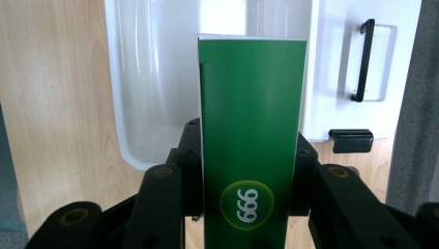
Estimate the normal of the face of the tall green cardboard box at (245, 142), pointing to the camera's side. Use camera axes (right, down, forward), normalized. x=0.02, y=0.29, z=-0.96
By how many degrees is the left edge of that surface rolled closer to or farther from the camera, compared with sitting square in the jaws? 1 degree closer
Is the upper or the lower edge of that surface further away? Lower
